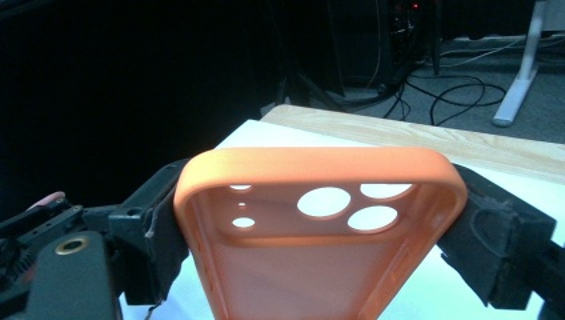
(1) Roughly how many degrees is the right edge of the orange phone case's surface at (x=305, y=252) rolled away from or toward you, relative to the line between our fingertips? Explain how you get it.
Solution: Normal (right, down, forward): (0.02, 0.63, -0.78)
Line between the fingertips: (1.00, 0.01, 0.01)
Result: away by 1°
